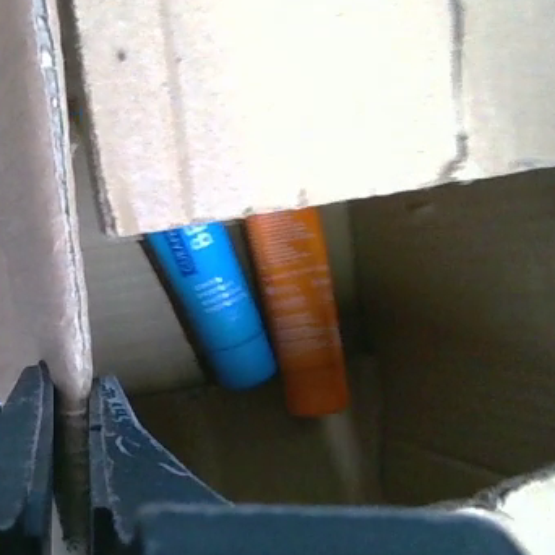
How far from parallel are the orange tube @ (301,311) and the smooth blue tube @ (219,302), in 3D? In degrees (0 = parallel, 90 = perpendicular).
11°
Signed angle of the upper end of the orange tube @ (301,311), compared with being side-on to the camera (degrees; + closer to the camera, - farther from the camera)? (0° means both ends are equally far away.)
15
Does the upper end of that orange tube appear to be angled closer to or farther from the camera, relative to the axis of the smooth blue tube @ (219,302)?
farther
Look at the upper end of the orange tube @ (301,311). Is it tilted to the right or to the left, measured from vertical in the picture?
left
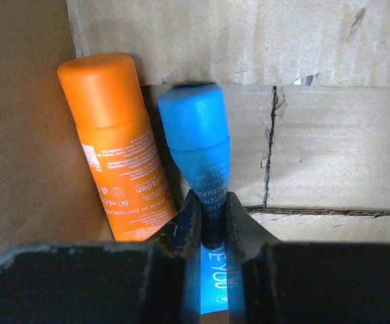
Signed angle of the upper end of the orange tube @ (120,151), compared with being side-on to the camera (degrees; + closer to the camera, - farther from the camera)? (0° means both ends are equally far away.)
23
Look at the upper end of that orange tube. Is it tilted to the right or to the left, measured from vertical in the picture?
left
